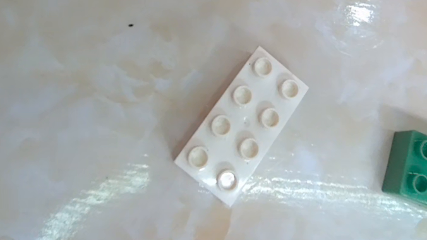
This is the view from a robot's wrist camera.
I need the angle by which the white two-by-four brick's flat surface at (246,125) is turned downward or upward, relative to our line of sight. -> up by 4°
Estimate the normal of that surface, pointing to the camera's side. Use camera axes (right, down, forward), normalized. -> [0.07, -0.09, -0.99]
